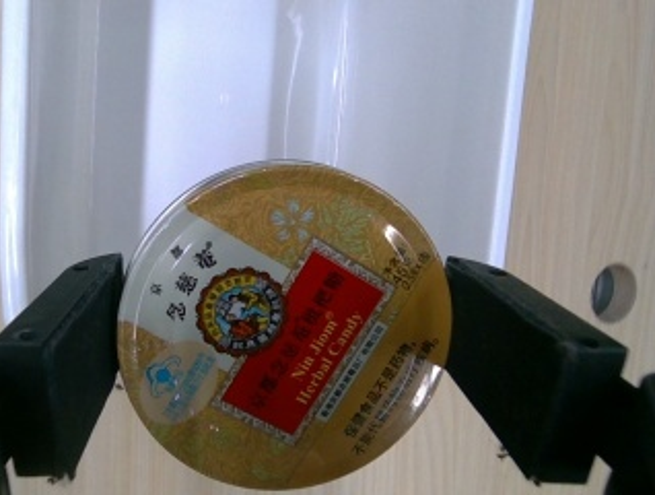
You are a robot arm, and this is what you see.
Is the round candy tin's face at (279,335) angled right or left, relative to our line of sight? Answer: right
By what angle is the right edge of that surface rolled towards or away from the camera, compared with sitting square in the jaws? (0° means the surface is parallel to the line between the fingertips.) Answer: 4° away
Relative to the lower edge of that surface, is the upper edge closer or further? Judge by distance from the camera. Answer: closer
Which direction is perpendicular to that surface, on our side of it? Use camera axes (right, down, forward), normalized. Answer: x=0.27, y=0.16, z=-0.95
